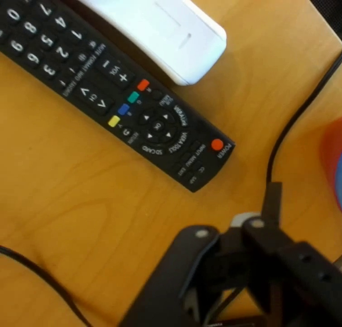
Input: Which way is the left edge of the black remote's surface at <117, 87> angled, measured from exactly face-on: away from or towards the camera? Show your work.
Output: Normal (right, down, forward): (-0.18, 0.28, -0.94)
Result: Away from the camera.
